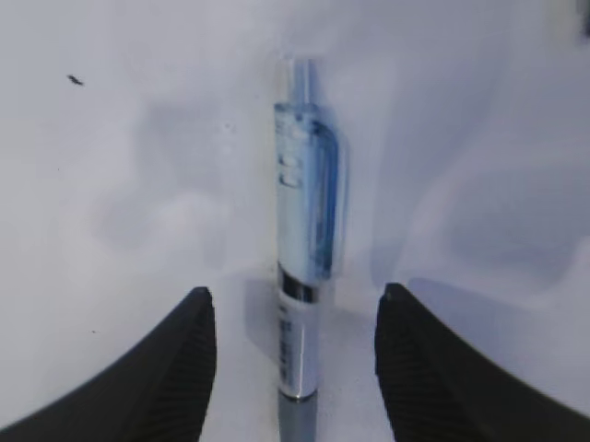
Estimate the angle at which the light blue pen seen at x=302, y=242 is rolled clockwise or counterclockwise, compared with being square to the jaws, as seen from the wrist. 1° clockwise
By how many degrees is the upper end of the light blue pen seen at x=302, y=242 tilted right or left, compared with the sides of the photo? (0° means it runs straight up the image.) 1° right
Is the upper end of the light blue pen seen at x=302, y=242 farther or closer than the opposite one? closer
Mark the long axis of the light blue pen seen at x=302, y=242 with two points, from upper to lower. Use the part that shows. x=307, y=59 and x=298, y=441
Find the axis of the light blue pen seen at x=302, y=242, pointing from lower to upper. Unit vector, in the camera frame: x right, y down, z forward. x=0.01, y=-0.94, z=-0.35
